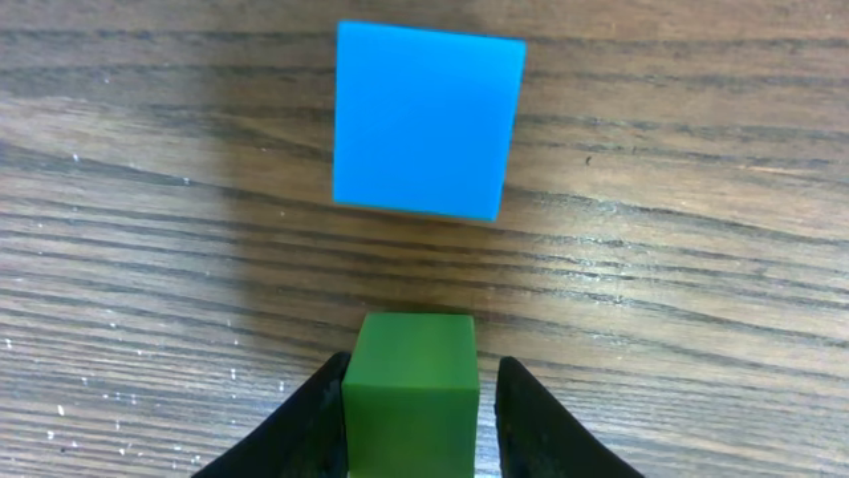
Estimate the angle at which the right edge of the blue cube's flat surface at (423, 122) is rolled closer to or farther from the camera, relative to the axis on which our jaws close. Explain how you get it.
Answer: Normal (right, down, forward): x=-0.07, y=0.31, z=-0.95
Line between the fingertips: x=1.00, y=0.02, z=0.00
Result: 3° closer
